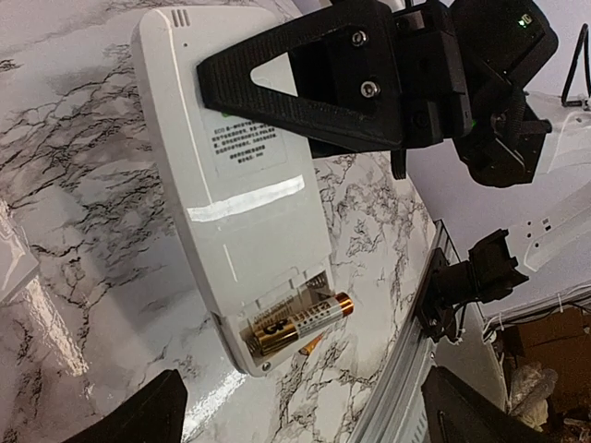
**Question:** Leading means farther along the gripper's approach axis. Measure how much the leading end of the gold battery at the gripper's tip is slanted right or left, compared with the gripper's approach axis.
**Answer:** 61° right

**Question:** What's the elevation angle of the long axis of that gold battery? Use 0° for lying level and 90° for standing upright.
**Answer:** 29°

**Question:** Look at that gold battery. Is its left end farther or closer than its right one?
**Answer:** closer

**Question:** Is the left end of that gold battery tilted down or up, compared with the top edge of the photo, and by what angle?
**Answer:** 25° down

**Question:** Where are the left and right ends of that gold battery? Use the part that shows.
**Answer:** 250,348 and 352,301

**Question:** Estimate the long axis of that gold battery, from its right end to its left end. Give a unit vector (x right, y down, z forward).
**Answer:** (-0.88, 0.30, -0.37)

